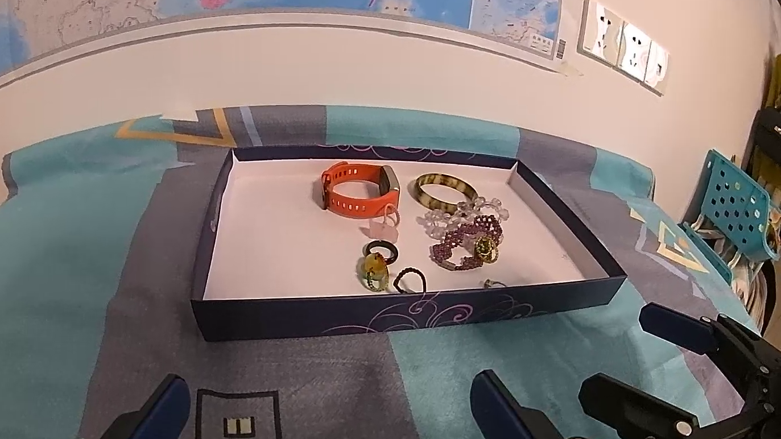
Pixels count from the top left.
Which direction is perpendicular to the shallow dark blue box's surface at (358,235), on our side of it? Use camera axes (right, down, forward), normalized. [0.17, -0.81, -0.56]
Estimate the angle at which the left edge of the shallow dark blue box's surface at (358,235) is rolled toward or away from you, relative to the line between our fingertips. toward by 3°
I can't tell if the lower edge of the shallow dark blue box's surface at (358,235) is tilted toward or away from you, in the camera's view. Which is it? toward
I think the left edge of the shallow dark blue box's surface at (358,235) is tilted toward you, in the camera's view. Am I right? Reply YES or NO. YES
